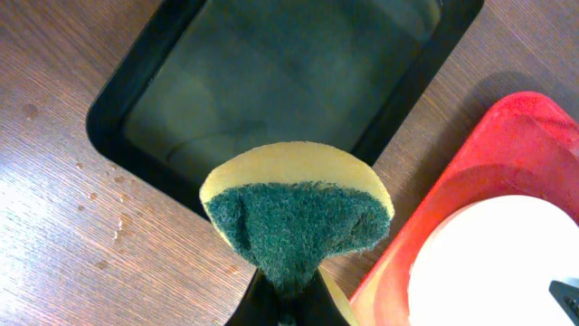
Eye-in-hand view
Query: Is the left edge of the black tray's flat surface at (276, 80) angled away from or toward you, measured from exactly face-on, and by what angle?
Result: toward by 5 deg
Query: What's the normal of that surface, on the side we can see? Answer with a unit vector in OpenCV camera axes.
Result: [0.13, 0.09, -0.99]
